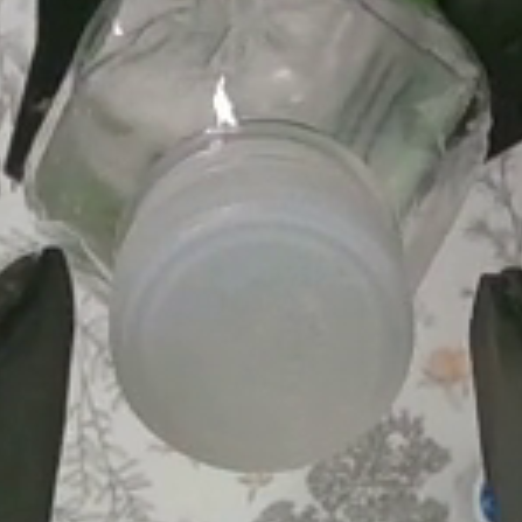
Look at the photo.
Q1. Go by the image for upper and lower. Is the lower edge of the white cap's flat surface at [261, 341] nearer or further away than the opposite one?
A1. further away

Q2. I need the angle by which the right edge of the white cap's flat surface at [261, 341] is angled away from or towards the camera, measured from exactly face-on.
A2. 2 degrees away from the camera

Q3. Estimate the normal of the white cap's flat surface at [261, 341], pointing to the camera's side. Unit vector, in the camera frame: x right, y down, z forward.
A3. (0.02, 0.47, -0.88)

